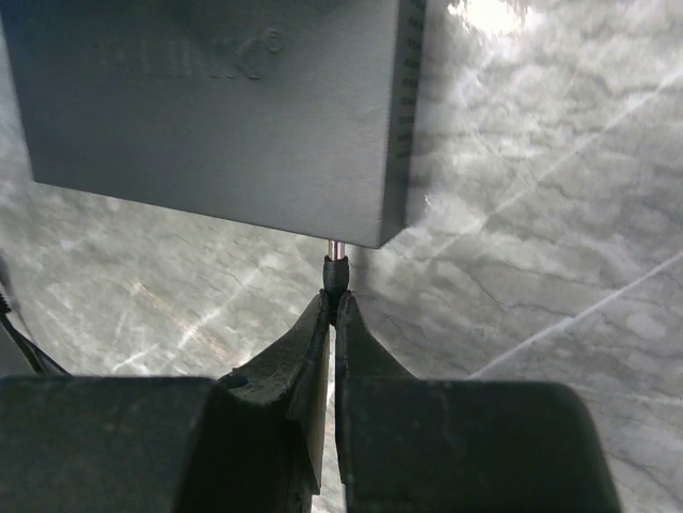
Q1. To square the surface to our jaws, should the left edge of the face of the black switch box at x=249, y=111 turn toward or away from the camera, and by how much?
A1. turn it 23 degrees toward the camera

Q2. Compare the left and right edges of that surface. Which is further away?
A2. the left edge

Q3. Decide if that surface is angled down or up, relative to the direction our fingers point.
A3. up

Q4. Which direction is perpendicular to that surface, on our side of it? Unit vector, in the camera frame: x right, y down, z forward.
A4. [-0.42, 0.30, -0.86]

